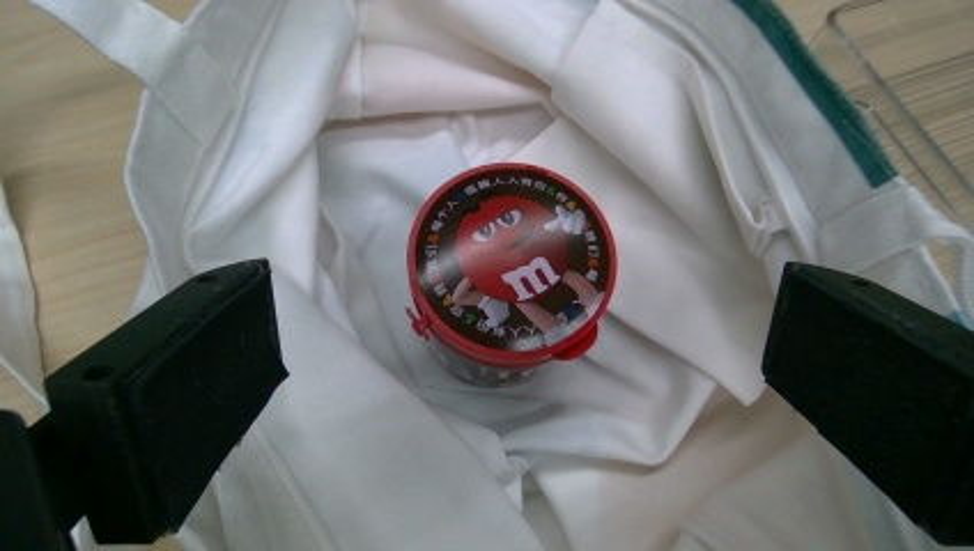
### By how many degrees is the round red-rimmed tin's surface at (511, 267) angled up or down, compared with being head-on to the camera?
up by 21°

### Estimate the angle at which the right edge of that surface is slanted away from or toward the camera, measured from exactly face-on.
away from the camera by 3°

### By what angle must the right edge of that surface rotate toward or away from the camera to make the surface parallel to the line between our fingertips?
turn it toward the camera by 1°

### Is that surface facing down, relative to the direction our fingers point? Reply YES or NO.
NO

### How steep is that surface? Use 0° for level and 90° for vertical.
5°

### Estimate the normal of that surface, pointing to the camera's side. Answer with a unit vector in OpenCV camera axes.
(0.01, -0.34, -0.94)

